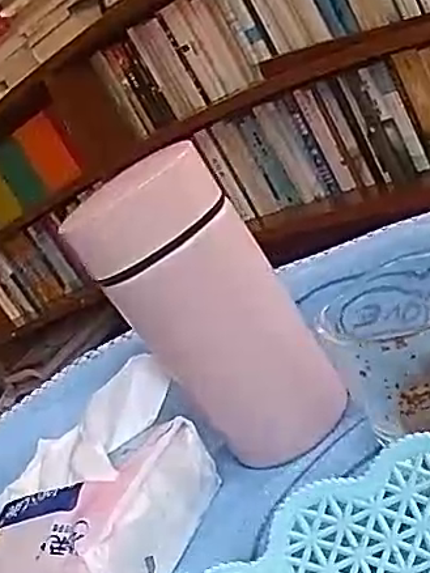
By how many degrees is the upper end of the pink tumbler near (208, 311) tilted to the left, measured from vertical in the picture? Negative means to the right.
35
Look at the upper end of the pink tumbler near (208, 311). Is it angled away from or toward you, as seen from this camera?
toward me
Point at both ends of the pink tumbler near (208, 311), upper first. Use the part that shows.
(112, 177) and (306, 449)
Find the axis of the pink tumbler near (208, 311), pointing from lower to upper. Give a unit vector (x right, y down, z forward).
(-0.53, -0.77, -0.35)
